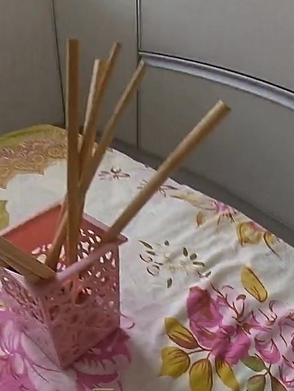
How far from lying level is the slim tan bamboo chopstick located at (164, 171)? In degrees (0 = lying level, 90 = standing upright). 55 degrees
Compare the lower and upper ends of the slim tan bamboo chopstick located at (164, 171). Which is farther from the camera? the lower end
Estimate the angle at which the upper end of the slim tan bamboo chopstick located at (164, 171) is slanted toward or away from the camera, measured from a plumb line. 8 degrees away from the camera
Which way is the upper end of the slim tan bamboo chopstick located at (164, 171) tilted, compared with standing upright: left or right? right
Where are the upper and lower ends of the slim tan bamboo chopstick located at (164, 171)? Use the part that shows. (225, 104) and (105, 243)
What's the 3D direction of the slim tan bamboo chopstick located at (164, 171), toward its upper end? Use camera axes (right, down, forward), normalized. x=0.60, y=-0.72, z=-0.35
